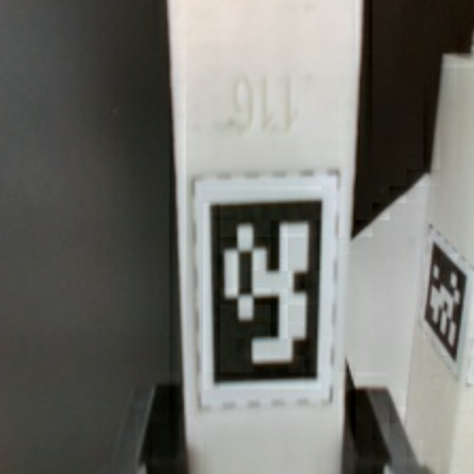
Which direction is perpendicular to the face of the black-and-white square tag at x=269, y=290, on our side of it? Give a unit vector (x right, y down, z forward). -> (0.01, 0.28, -0.96)
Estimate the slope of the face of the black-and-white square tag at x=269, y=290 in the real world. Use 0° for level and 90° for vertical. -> 5°
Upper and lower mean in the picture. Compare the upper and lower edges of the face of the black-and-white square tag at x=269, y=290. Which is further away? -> the lower edge
